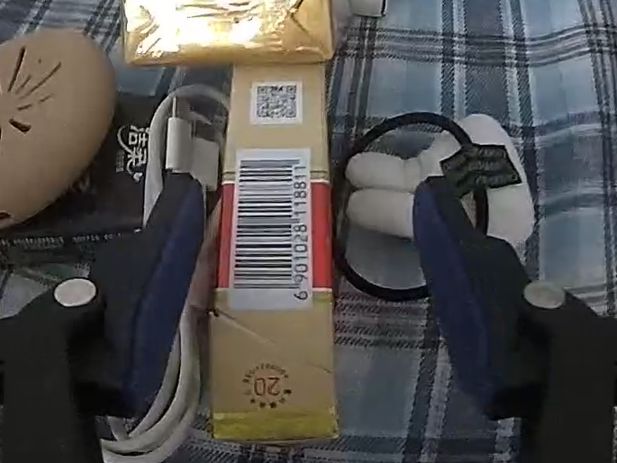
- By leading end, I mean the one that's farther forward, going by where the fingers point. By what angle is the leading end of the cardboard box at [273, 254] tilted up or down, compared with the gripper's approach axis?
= up by 36 degrees
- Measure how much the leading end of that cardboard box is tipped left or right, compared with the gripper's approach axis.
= 0 degrees
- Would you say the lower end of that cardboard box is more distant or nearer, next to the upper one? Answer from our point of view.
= nearer
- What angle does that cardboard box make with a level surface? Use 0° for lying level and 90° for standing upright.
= 1 degree
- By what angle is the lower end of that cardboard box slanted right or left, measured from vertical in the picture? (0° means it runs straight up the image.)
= left by 1 degree
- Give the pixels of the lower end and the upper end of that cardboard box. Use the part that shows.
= [269, 442] and [279, 63]
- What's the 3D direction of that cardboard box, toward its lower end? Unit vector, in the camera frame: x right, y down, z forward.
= [0.00, 0.94, -0.35]
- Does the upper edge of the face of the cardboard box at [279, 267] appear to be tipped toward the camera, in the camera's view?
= no
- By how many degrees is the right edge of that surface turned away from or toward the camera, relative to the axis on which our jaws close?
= toward the camera by 9 degrees
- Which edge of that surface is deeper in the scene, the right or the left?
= the left edge
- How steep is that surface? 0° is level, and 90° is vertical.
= 6 degrees
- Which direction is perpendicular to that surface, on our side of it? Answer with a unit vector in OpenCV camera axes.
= [-0.14, -0.35, -0.93]
